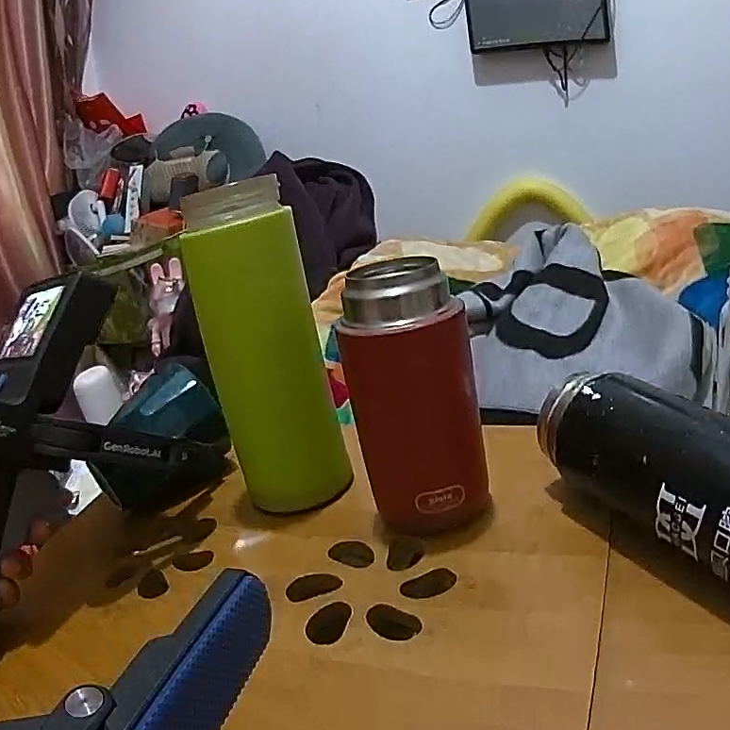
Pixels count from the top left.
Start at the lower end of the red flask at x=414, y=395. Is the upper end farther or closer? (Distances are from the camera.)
closer
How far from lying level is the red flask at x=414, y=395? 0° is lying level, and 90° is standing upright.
87°
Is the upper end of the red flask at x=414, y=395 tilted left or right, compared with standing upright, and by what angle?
left by 1°
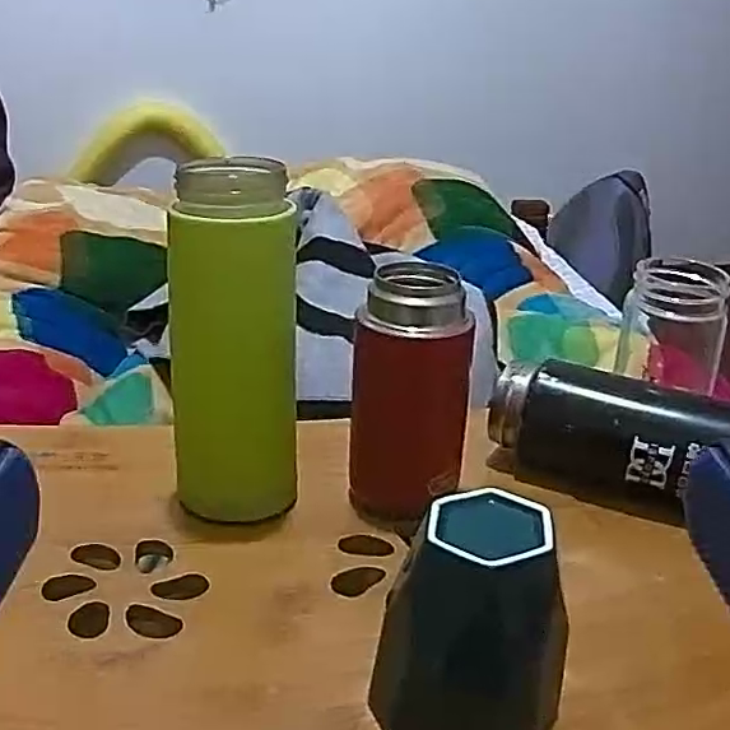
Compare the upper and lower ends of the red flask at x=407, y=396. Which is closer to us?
upper
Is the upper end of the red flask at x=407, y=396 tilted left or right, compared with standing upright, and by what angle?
right by 3°
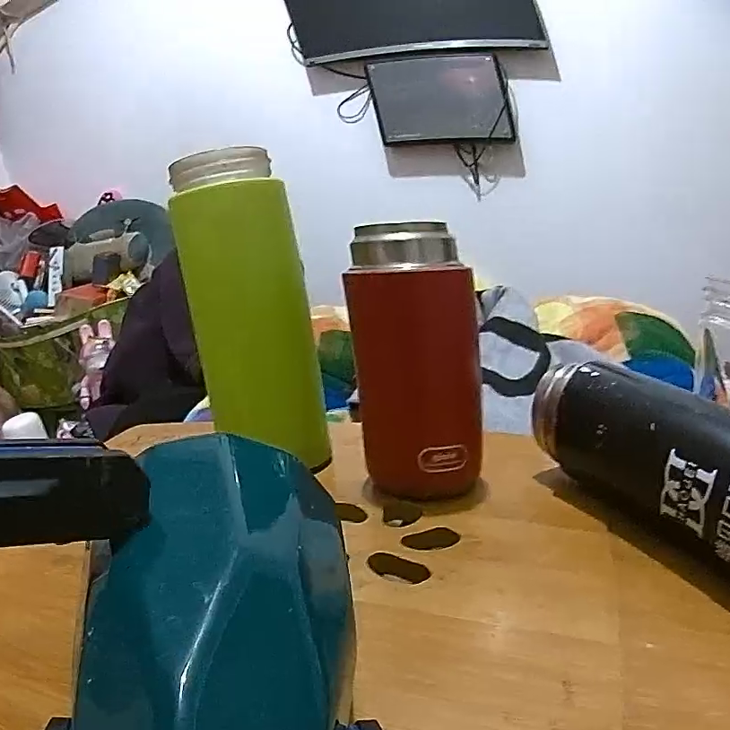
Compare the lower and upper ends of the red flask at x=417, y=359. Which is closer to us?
upper
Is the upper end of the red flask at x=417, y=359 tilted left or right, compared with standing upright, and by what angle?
right by 1°
